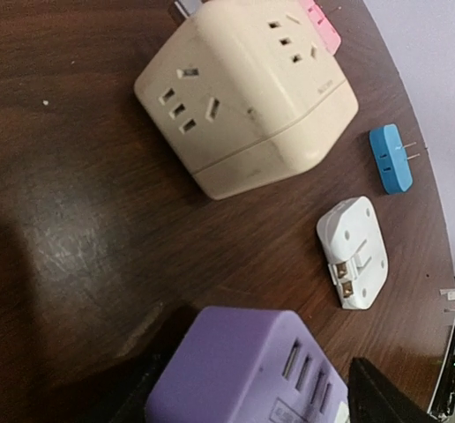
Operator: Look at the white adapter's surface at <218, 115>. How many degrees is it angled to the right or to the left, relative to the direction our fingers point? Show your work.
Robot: Normal (right, down, forward): [-0.56, 0.60, -0.58]
Fingers: [0.09, -0.39, 0.92]
Result: 31° to the left
